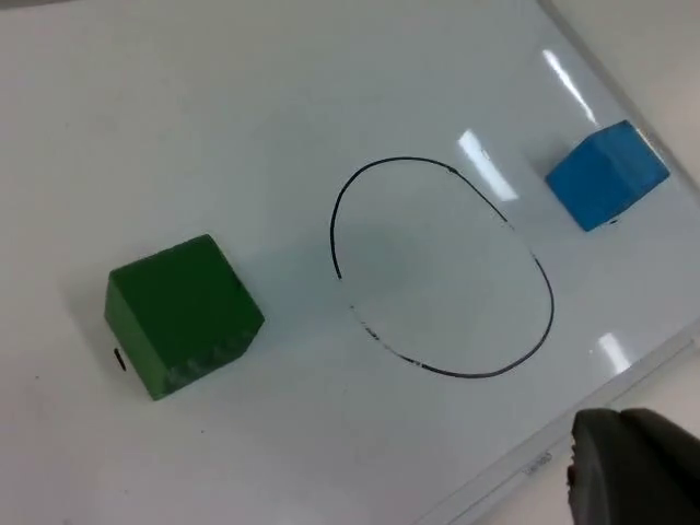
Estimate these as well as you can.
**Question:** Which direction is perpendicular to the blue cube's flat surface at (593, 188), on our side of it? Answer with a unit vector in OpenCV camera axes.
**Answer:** (-0.74, 0.35, -0.58)

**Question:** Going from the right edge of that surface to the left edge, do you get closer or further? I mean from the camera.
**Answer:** further

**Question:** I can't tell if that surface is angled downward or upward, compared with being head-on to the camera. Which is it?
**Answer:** down

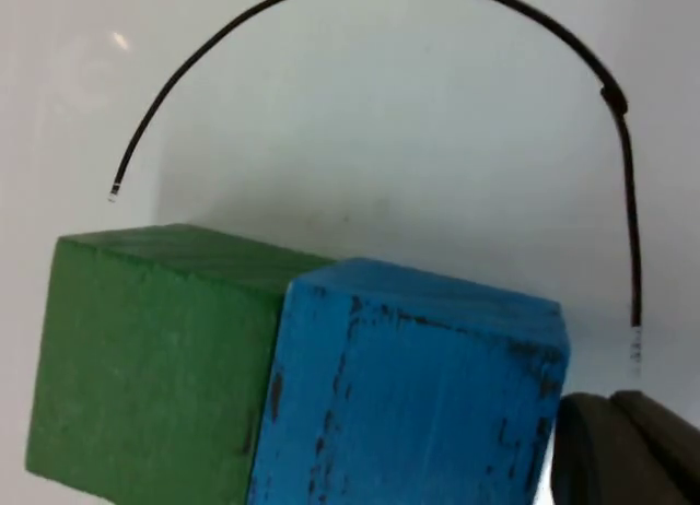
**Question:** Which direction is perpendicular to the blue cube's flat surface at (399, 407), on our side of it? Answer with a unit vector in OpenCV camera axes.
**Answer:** (-0.27, 0.06, -0.96)

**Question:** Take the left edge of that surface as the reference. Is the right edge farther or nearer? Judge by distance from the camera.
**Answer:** nearer

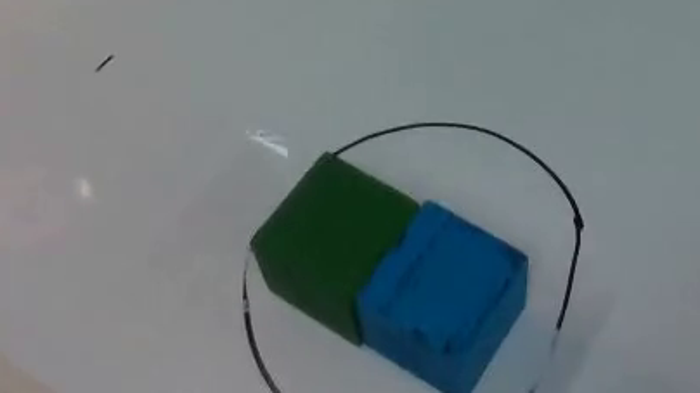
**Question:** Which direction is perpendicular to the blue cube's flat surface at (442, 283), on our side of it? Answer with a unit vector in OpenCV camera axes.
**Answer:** (-0.11, -0.46, -0.88)

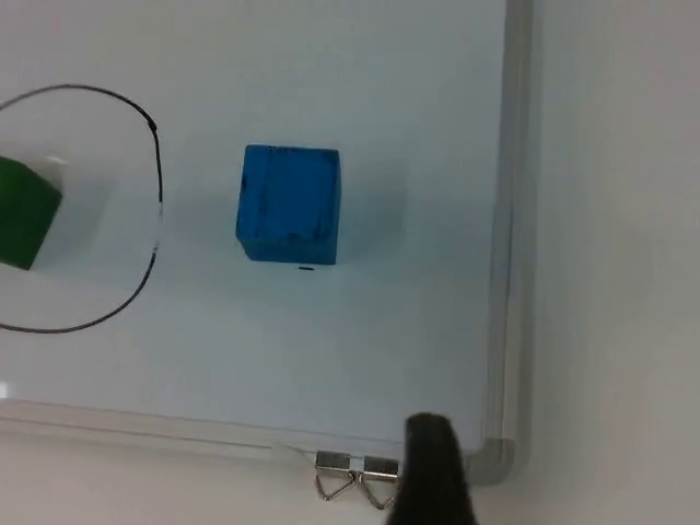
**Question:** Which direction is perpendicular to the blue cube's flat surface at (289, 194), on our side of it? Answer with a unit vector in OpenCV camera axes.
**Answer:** (-0.05, -0.26, -0.97)

